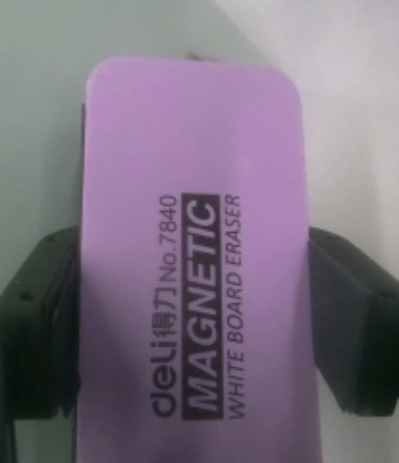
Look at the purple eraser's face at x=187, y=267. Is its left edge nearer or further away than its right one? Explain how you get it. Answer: Normal (right, down, forward): [0.22, -0.13, -0.97]
Result: nearer
